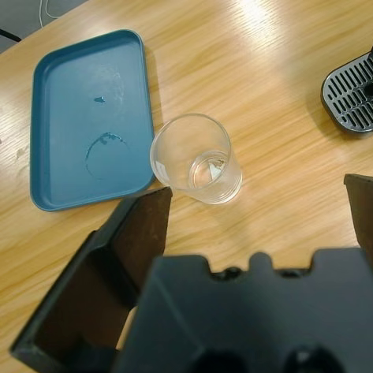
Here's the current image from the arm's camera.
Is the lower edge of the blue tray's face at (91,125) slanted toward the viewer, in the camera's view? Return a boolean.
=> True
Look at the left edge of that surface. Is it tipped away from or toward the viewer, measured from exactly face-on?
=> Away from the viewer
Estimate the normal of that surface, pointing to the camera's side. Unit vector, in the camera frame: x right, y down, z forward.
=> [-0.38, -0.24, -0.90]
